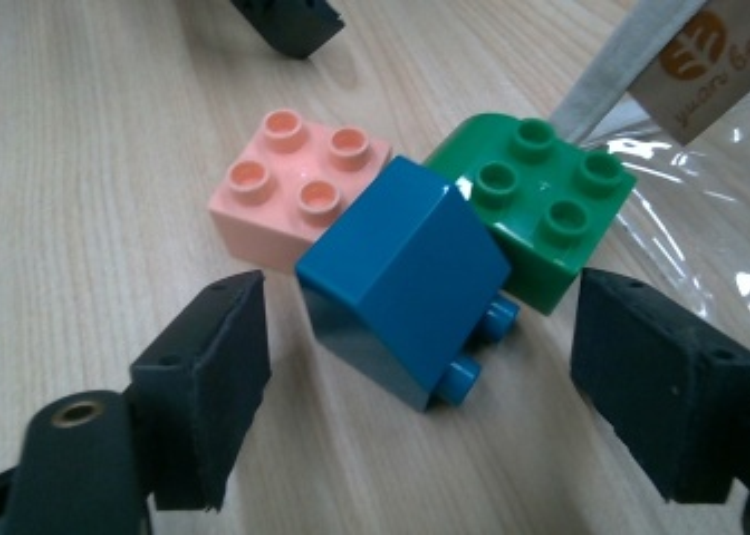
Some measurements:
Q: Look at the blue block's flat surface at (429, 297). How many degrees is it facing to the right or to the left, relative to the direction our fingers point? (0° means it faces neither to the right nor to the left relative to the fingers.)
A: right by 34°
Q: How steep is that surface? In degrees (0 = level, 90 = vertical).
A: 46°
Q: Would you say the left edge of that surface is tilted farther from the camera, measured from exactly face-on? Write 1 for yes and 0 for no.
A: 0
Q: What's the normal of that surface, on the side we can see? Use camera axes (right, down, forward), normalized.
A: (0.54, 0.04, -0.84)
